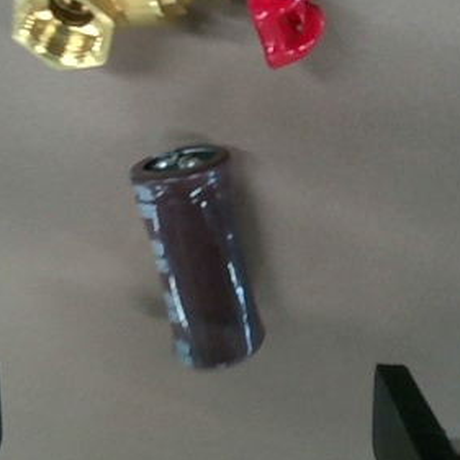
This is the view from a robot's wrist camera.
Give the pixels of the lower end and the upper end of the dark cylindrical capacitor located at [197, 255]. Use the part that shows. [217, 367] and [179, 148]
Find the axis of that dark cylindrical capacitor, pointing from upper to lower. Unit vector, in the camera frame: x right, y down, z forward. (0.15, 0.92, 0.36)
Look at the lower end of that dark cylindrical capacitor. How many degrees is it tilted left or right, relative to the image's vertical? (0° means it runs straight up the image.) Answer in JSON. {"direction": "right", "degrees": 10}
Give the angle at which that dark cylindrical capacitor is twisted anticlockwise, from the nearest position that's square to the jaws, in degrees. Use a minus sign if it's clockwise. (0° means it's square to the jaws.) 7
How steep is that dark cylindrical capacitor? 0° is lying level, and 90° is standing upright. 2°.
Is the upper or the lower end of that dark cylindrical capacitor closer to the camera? Upper.
